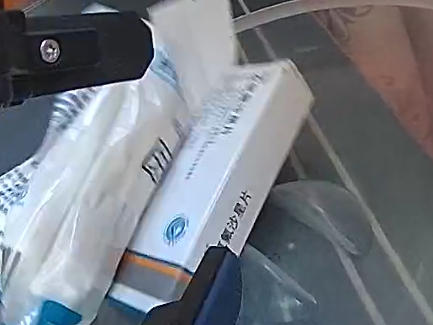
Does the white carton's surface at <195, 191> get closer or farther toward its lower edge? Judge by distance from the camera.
Closer

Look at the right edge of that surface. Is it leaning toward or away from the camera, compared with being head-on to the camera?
Toward

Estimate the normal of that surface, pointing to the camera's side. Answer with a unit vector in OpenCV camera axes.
[-0.48, -0.60, -0.64]

